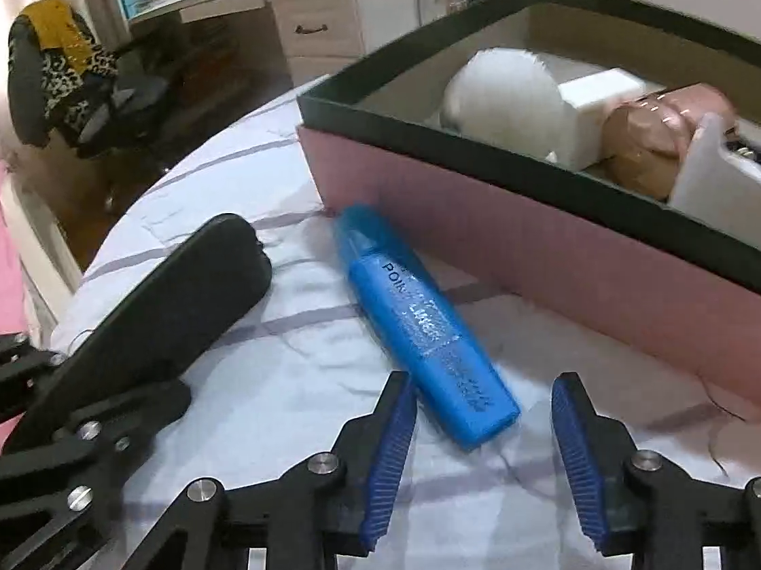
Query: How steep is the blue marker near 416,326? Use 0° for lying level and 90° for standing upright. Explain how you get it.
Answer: Ends: lower 494,437; upper 343,211
Axis, upper to lower (right, down, forward): (0.43, 0.68, -0.59)
Up: (-0.19, -0.62, -0.76)
Result: 3 degrees
